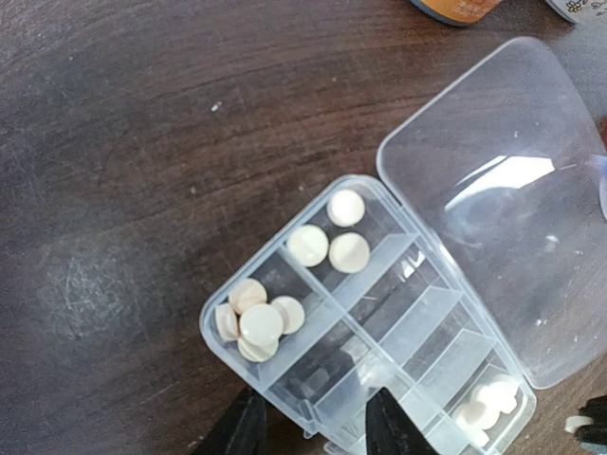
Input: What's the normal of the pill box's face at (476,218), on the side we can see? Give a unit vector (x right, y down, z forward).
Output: (0.22, -0.07, -0.97)
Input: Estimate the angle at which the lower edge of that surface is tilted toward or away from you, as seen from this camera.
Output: 7 degrees toward me
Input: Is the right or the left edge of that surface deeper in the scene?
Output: The right edge
